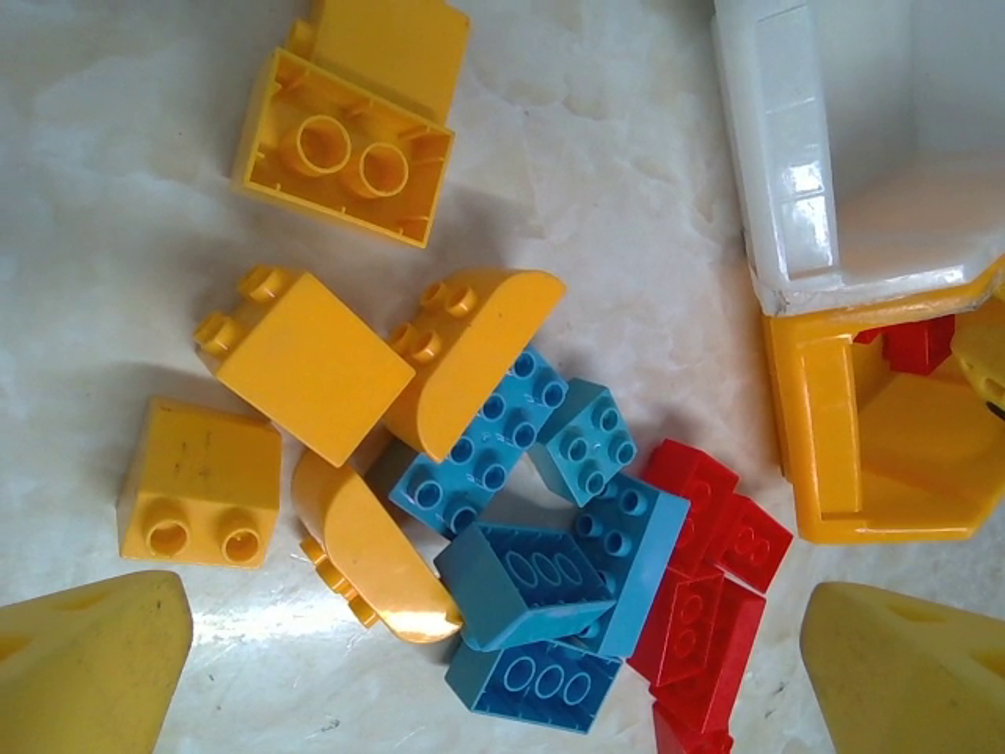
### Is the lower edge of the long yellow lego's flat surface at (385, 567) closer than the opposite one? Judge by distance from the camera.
nope

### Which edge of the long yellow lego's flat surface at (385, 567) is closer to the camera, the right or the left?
left

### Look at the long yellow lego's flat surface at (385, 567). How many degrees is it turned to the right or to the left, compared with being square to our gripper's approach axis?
right by 34 degrees

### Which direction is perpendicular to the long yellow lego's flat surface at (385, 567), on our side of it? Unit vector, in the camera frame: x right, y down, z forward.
[0.55, 0.16, -0.82]

